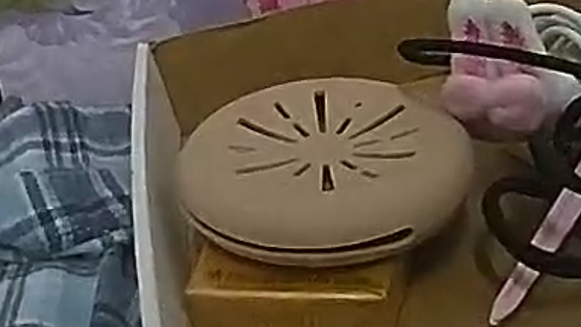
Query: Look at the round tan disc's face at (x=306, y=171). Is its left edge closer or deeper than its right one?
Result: deeper
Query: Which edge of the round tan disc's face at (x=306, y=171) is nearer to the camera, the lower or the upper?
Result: lower
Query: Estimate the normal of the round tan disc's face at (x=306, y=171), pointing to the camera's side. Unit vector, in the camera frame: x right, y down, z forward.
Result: x=-0.11, y=-0.84, z=-0.53
